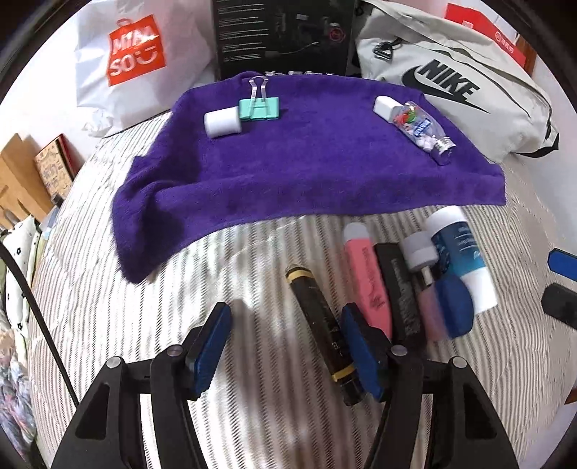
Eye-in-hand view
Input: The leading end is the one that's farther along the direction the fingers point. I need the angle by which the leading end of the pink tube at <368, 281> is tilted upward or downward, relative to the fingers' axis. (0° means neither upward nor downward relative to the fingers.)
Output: 45 degrees upward
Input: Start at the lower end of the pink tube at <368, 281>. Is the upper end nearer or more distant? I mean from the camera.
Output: More distant
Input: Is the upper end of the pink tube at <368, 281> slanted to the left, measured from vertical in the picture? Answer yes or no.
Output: Yes
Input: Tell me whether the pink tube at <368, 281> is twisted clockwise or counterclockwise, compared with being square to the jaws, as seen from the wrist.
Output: Counterclockwise
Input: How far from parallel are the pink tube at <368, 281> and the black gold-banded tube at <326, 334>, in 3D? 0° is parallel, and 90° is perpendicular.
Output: 14 degrees
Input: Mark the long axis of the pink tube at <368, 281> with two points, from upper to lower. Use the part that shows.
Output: <349, 223> and <383, 341>
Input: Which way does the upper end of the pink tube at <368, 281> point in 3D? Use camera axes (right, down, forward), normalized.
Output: x=-0.14, y=-0.83, z=0.54
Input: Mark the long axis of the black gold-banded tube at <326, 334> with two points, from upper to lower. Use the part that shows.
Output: <295, 265> and <358, 402>
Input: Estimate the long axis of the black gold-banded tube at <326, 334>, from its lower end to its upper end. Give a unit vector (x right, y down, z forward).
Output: x=-0.36, y=-0.74, z=0.56
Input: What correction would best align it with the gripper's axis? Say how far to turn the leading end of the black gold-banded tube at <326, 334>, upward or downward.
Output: Turn it 41 degrees downward
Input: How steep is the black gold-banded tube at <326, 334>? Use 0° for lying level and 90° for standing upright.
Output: 5 degrees
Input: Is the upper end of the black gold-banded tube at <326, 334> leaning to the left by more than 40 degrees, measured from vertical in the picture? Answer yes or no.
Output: No
